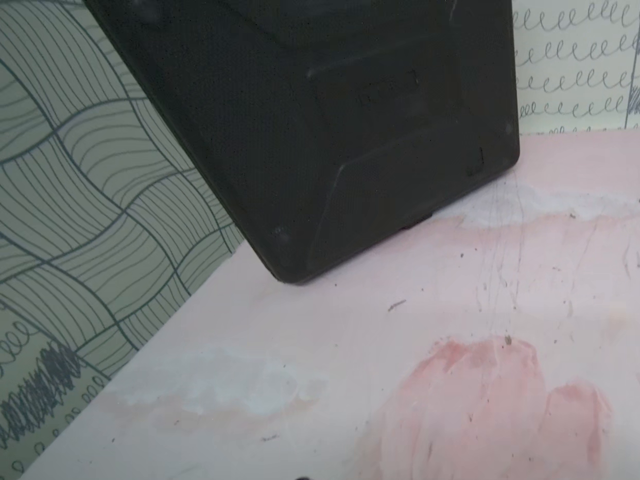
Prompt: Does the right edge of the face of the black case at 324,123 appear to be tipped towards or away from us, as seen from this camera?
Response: Away from us.

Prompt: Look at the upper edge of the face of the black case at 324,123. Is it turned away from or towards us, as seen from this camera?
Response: Towards us.

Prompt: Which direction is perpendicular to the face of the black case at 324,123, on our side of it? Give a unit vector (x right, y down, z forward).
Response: x=0.30, y=0.39, z=-0.87

